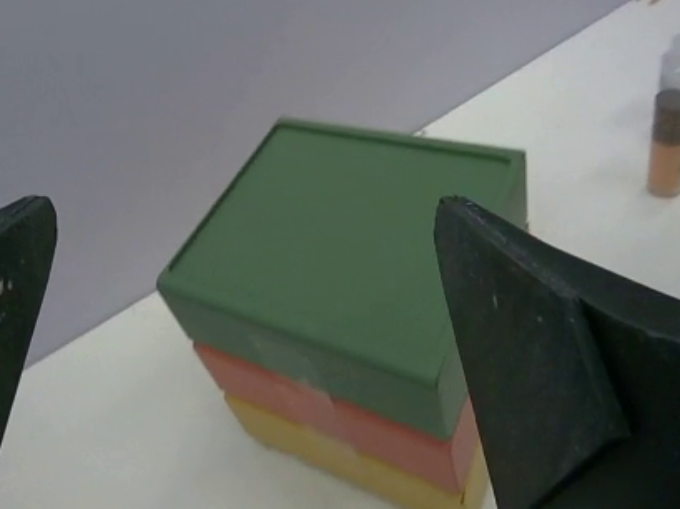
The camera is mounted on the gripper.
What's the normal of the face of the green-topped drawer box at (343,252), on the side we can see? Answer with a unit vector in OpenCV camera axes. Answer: (-0.16, -0.62, -0.77)
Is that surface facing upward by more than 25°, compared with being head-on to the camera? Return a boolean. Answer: true
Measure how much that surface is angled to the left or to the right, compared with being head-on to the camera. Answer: 12° to the left
